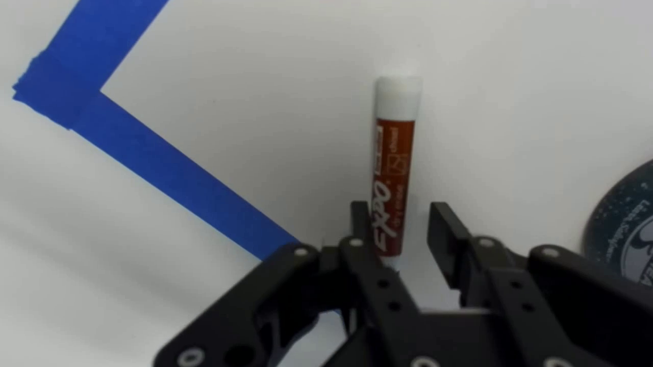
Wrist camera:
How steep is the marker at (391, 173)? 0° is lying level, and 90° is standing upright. 5 deg
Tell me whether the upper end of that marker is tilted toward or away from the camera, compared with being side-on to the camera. toward
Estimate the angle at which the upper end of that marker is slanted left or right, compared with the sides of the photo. 3 deg right
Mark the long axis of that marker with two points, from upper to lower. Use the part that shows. (397, 76) and (386, 267)
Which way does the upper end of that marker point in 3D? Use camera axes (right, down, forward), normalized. [-0.01, -0.93, -0.37]
